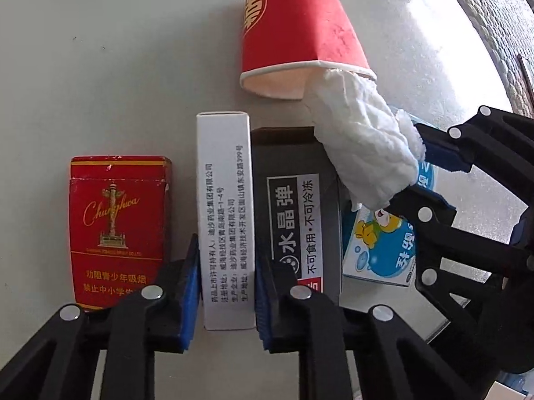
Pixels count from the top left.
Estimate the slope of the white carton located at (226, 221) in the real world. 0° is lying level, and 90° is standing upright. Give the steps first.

Ends: upper (223, 111); lower (229, 330)
Axis, lower to upper (right, down, forward): (-0.03, -1.00, -0.02)
Up: (0.21, 0.01, -0.98)
Result: 0 deg.

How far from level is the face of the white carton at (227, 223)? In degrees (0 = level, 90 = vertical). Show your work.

Normal (right, down, forward): (0.16, 0.01, -0.99)
Up: (0.21, 0.01, -0.98)
Result: 3 deg.

